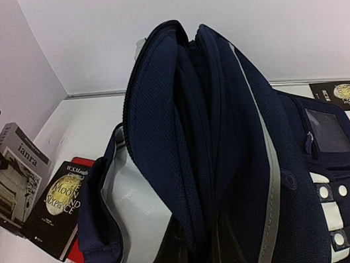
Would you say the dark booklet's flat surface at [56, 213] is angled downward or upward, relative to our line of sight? up
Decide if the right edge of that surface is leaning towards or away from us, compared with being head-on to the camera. towards
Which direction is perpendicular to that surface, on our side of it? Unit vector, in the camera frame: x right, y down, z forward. x=-0.25, y=-0.71, z=-0.66
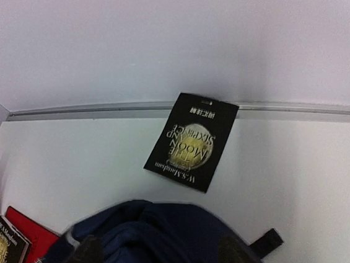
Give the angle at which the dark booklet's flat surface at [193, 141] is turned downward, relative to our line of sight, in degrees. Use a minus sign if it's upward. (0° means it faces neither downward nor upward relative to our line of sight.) -25
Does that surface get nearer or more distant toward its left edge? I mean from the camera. more distant
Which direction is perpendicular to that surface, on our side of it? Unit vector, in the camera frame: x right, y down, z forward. x=-0.23, y=-0.46, z=-0.86
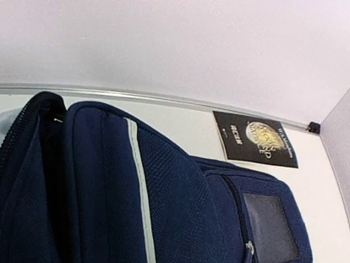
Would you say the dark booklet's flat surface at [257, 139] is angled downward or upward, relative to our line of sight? up
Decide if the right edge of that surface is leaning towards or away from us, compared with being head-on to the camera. away
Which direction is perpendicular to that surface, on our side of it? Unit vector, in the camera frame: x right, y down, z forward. x=0.26, y=-0.69, z=-0.68
